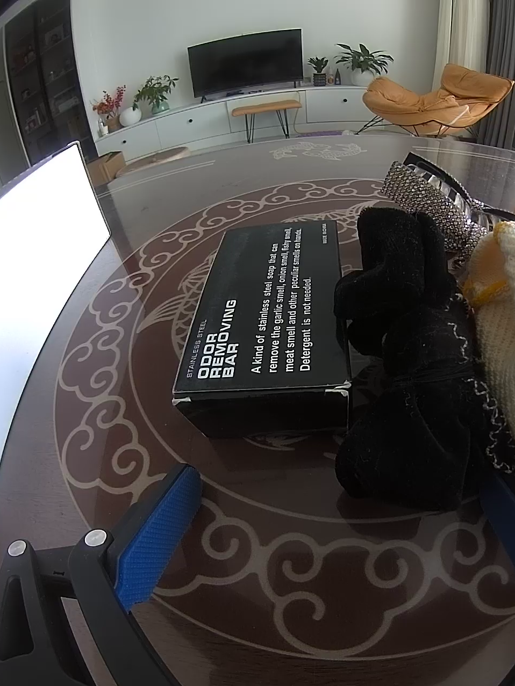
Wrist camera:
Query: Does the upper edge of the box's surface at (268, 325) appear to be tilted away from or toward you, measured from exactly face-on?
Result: away from me
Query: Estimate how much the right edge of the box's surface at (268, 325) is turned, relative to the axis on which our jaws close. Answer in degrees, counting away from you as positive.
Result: -2
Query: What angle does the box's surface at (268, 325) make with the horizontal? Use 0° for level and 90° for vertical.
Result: 2 deg
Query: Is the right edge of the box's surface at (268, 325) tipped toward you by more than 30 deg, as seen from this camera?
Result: no
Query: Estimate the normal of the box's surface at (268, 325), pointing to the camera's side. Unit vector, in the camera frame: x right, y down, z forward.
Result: x=-0.22, y=-0.64, z=-0.74
